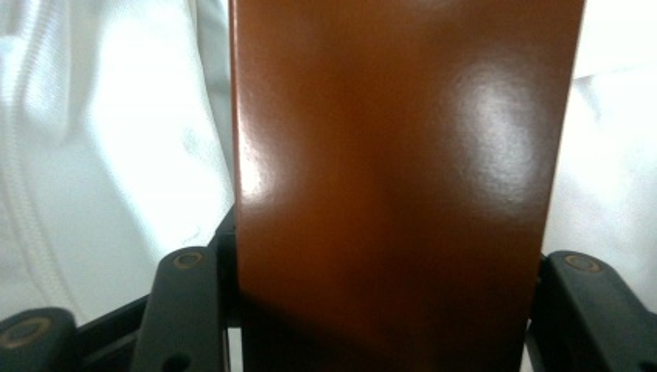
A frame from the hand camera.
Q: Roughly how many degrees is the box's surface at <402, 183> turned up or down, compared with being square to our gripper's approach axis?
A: up by 6 deg
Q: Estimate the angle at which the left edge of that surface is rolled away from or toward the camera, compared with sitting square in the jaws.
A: away from the camera by 3 deg
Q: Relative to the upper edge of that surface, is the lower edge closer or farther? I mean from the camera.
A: farther
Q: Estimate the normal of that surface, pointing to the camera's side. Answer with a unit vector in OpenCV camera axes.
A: x=-0.05, y=0.21, z=-0.98
